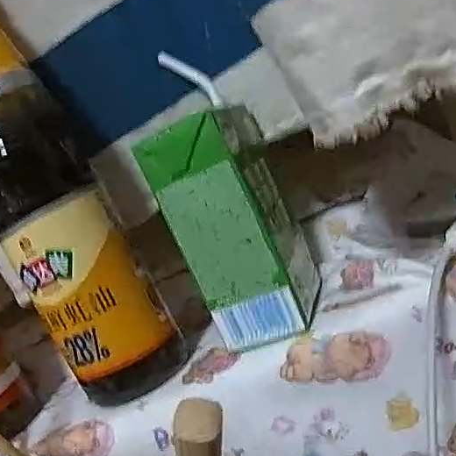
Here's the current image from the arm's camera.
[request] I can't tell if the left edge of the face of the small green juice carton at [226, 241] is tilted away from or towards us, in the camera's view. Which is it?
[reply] Away
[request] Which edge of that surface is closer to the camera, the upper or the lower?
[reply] Upper
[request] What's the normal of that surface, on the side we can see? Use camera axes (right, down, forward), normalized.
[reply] [-0.22, 0.25, -0.94]
